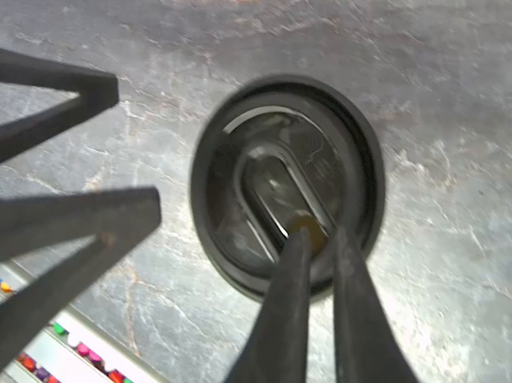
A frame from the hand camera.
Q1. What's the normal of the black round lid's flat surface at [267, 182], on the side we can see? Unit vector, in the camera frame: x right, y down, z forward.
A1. x=-0.39, y=0.12, z=-0.92

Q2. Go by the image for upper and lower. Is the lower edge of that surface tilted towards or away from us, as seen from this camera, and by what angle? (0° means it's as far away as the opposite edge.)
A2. Away by 6°

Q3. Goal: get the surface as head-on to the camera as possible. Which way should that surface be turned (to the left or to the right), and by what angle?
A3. Turn it right by 21°

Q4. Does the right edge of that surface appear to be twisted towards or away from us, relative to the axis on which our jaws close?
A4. Towards

